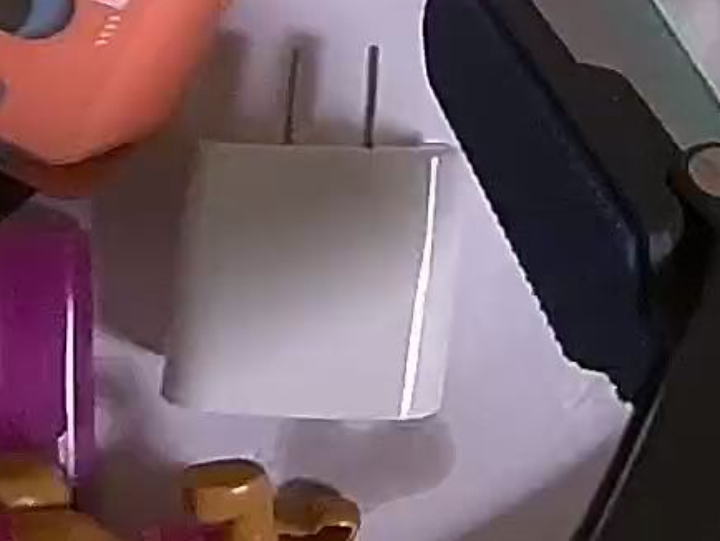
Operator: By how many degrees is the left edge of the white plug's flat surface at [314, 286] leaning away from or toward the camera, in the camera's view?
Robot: Toward by 2 deg
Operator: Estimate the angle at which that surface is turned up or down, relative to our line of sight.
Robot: Down by 10 deg
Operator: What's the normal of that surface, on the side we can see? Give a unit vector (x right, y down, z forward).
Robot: x=0.09, y=0.16, z=-0.98
